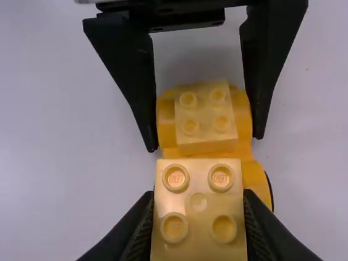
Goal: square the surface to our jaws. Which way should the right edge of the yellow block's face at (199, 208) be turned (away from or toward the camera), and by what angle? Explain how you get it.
Normal (right, down, forward): (-0.11, -0.37, -0.92)
Line between the fingertips: (0.99, -0.01, -0.11)
Result: 0°

